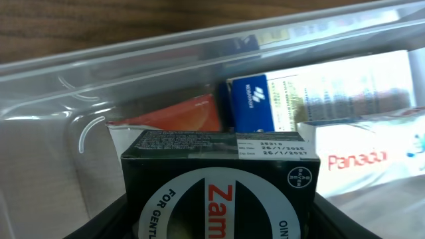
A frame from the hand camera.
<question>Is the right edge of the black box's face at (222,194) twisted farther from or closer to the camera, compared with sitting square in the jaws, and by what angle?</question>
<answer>0 degrees.</answer>
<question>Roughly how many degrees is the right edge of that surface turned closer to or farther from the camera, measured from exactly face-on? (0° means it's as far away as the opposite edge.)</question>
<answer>Farther by 2 degrees.</answer>
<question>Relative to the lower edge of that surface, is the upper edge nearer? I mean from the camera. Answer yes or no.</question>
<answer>Yes.</answer>
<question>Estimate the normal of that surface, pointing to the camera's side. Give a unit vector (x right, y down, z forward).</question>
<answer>x=-0.01, y=0.27, z=-0.96</answer>
